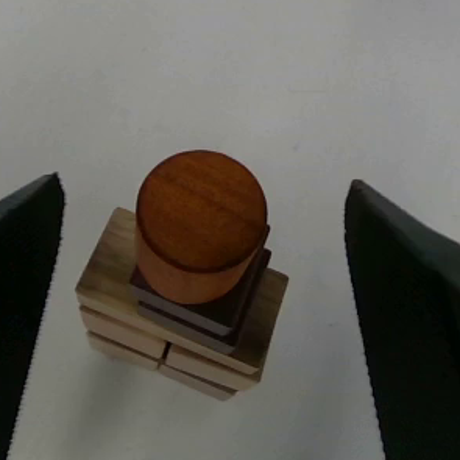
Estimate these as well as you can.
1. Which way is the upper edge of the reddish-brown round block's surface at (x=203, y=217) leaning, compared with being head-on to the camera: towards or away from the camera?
away from the camera
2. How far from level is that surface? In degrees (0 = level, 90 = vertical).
7°
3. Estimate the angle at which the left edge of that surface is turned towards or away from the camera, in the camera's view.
towards the camera by 6°
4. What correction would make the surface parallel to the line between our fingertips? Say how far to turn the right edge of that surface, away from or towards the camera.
turn it towards the camera by 8°
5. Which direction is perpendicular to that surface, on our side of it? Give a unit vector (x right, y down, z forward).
x=0.15, y=-0.21, z=-0.97
